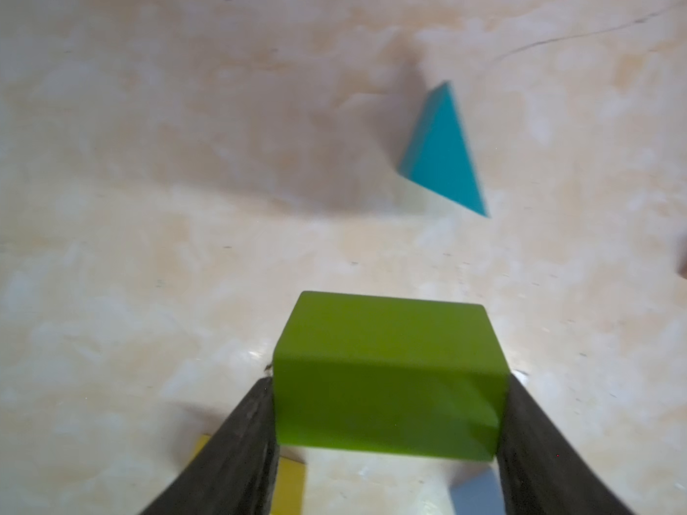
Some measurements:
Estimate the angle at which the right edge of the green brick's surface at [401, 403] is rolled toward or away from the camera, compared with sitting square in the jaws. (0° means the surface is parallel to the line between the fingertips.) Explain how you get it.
Normal (right, down, forward): [-0.10, 0.37, -0.92]
Line between the fingertips: [0.99, 0.00, -0.11]
Result: 0°
